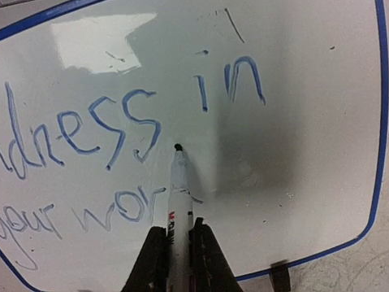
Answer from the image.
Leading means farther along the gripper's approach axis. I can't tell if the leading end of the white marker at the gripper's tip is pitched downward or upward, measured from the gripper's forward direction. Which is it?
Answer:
Down.
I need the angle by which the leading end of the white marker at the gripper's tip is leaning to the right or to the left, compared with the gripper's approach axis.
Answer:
1 degree right.
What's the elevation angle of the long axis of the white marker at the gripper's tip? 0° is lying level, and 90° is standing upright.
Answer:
34 degrees.
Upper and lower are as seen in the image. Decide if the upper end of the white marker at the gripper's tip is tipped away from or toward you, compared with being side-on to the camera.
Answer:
Away.
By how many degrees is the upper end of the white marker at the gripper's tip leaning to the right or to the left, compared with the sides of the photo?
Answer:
1 degree right.
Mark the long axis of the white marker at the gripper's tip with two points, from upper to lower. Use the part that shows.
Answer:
181,144 and 178,291
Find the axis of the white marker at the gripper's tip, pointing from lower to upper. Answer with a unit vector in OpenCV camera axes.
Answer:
(-0.03, -0.46, 0.89)
